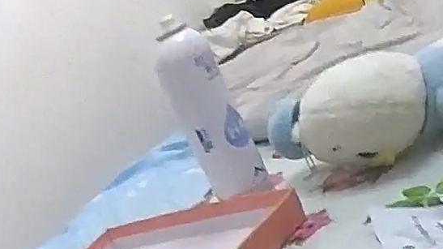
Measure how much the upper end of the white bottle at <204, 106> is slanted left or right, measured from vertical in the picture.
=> 24° left
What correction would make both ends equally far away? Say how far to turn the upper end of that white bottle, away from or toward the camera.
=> turn it 6° away from the camera
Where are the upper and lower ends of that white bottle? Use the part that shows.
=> <167, 16> and <246, 197>
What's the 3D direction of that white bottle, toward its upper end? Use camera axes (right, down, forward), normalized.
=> x=-0.44, y=-0.89, z=-0.14
